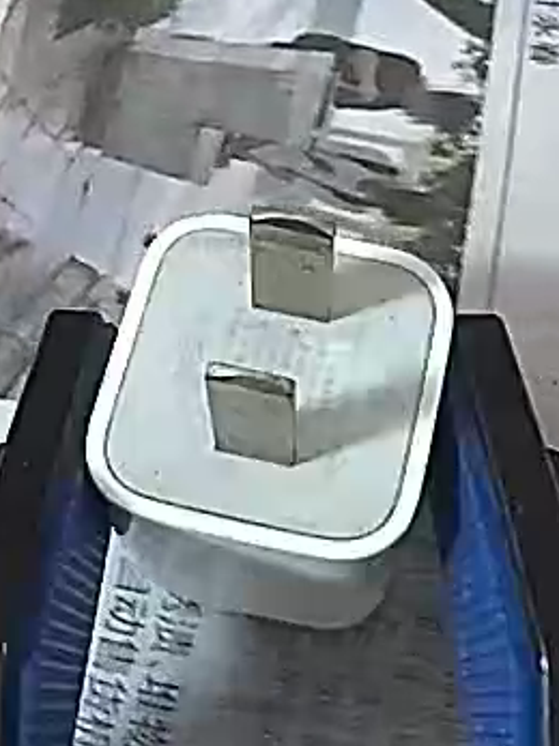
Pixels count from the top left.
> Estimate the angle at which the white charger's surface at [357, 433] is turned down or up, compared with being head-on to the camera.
16 degrees up
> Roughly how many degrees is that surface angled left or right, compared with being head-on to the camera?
0 degrees
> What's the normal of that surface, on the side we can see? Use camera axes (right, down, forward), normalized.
(-0.05, -0.32, -0.95)
